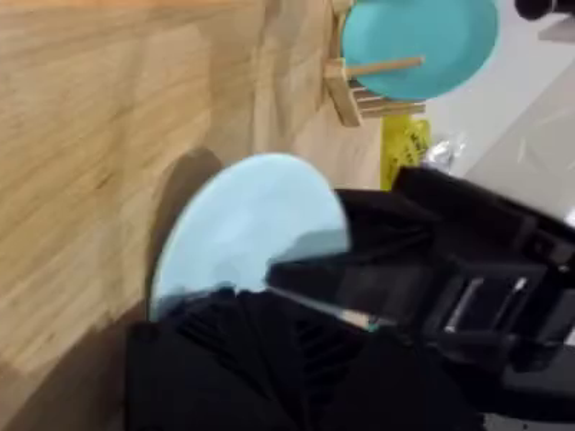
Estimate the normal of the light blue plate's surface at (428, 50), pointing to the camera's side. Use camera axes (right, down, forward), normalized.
[-0.11, -0.23, -0.97]

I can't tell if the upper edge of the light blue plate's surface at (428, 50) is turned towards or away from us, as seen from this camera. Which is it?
Away from us.

